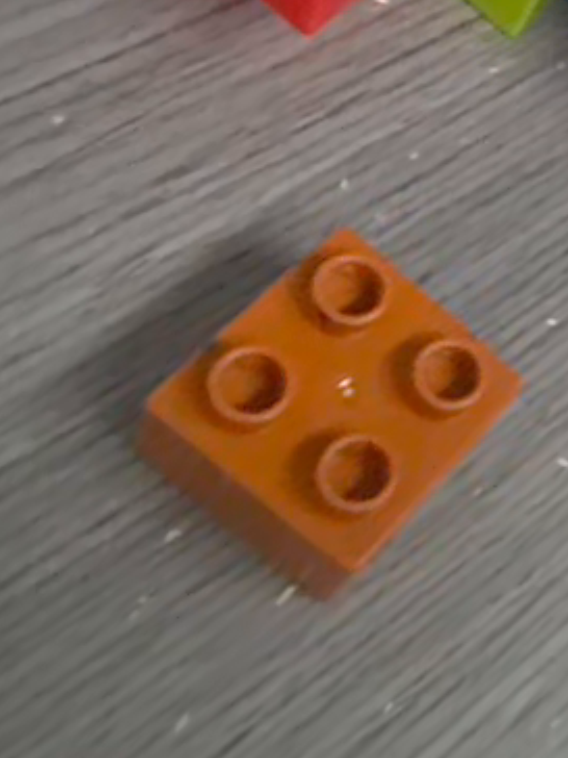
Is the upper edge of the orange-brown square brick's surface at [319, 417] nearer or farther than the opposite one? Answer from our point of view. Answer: farther
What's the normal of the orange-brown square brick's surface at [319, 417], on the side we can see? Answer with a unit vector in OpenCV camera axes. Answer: [0.12, -0.28, -0.95]
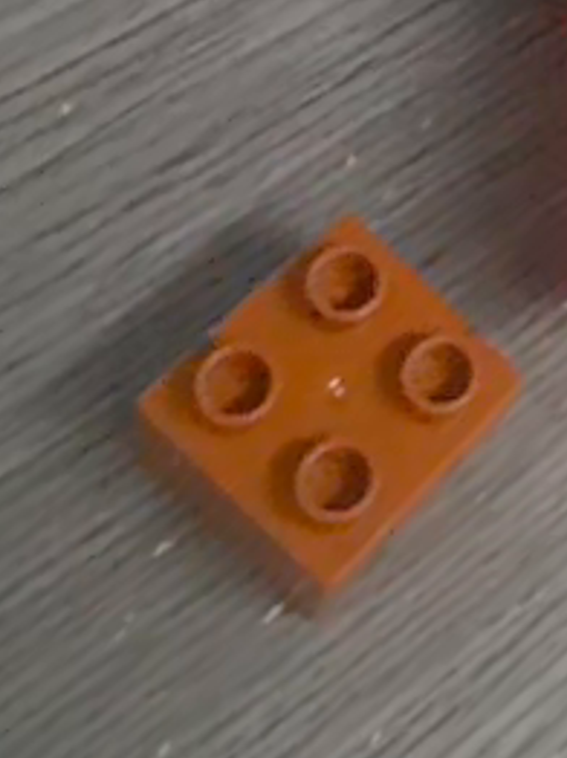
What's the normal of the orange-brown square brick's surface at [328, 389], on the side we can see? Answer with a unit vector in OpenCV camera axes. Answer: [0.06, -0.29, -0.95]
